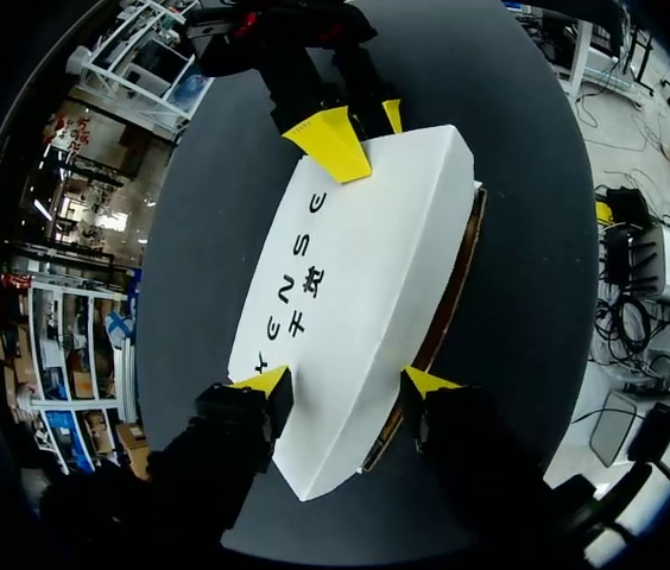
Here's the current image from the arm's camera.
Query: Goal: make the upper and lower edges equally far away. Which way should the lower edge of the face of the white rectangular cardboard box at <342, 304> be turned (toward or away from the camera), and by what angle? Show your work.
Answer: Normal (right, down, forward): (-0.68, -0.17, -0.71)
Result: turn it 9 degrees away from the camera
